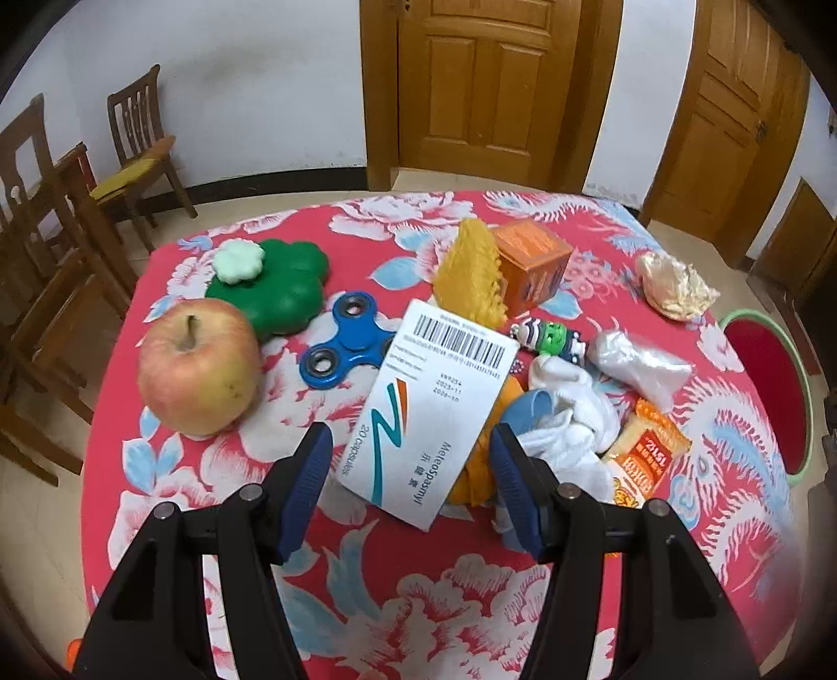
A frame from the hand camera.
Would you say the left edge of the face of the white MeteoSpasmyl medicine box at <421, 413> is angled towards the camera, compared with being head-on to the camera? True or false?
false

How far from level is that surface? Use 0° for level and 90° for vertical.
33°

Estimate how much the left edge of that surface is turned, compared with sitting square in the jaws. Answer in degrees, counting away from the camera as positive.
18

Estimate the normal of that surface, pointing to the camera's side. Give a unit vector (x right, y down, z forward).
(-0.29, -0.13, -0.95)

